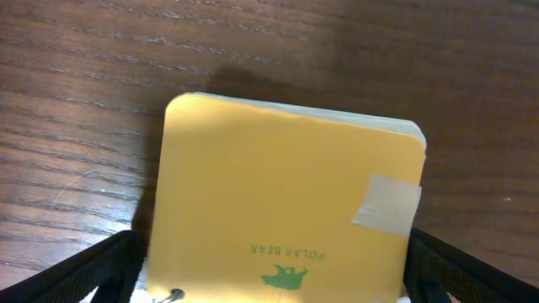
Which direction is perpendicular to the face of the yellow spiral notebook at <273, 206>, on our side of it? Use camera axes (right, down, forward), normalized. (0.06, 0.07, -1.00)
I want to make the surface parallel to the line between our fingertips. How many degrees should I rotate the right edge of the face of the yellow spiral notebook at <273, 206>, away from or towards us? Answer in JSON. {"turn": "towards", "degrees": 3}
